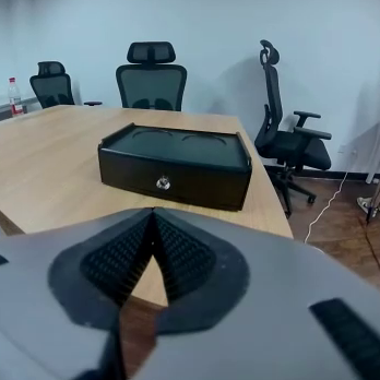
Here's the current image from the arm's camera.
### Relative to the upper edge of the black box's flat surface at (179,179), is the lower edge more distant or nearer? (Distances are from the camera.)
more distant

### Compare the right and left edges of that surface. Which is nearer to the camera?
the right edge

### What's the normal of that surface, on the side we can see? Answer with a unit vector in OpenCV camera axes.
x=-0.12, y=0.56, z=-0.82

